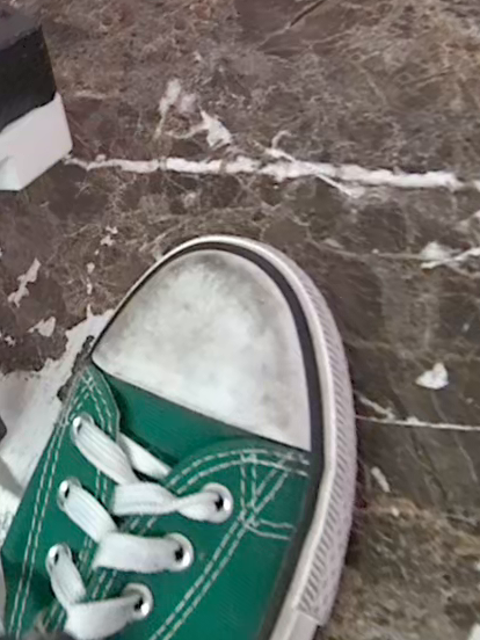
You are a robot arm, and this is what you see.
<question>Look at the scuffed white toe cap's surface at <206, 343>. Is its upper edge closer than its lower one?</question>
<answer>nope</answer>
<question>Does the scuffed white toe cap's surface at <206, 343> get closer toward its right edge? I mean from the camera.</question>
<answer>yep</answer>
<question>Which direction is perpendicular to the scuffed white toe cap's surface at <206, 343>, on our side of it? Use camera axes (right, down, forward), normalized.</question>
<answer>[-0.22, -0.32, -0.92]</answer>
